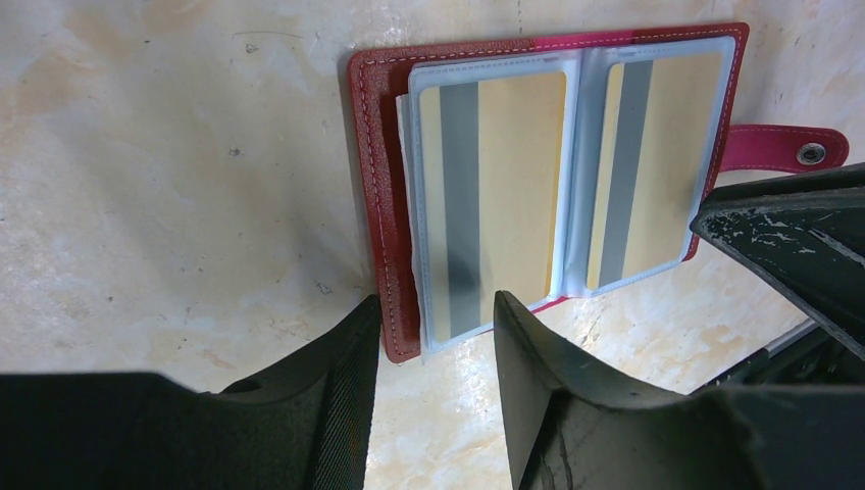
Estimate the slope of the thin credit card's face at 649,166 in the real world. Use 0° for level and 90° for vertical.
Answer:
1°
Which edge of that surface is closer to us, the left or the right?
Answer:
the left edge
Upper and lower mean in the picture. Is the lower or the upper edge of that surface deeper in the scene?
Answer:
the lower edge
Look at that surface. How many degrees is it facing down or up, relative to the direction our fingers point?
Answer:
up by 25°
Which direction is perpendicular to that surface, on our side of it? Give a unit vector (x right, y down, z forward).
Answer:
[0.42, 0.38, -0.82]
